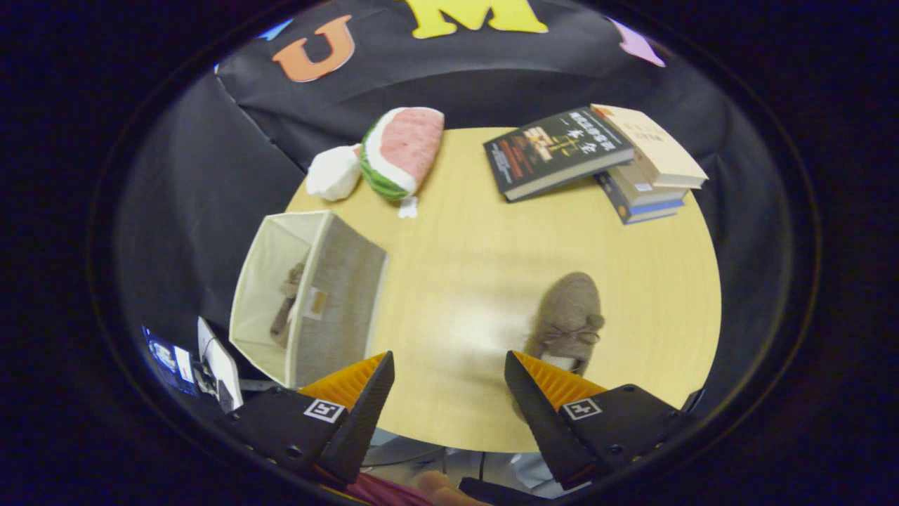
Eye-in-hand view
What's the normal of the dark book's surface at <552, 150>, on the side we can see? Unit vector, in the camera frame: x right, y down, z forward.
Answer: (-0.61, -0.27, -0.75)
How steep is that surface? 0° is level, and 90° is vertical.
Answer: 24 degrees
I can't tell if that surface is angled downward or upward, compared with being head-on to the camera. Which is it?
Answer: Upward
